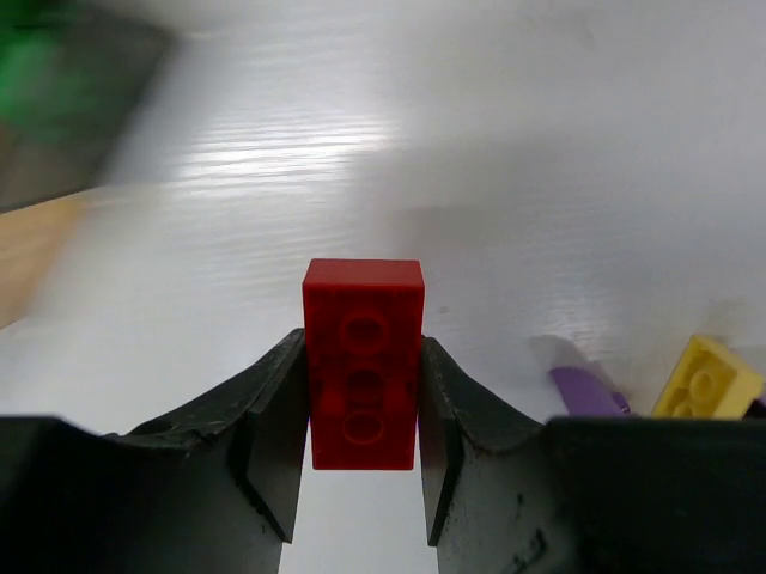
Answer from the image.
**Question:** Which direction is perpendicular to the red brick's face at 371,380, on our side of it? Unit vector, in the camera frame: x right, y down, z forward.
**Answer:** x=-0.04, y=0.34, z=-0.94

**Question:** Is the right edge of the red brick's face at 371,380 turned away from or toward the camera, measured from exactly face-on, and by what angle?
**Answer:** 4 degrees toward the camera.

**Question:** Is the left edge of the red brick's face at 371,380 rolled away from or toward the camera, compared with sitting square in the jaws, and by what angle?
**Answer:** 2 degrees away from the camera.

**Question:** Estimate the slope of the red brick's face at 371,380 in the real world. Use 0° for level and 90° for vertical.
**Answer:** 2 degrees.

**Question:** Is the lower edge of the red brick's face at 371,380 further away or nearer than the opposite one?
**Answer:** Further away.

